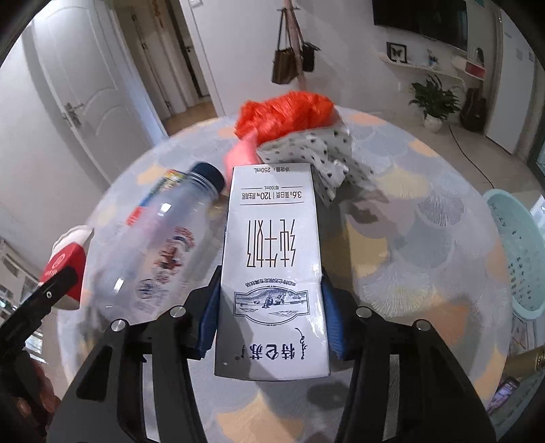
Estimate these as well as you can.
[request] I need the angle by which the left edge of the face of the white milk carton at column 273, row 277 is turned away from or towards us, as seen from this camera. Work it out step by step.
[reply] Normal (right, down, forward): x=-0.04, y=-0.48, z=-0.87
Result: away by 2 deg
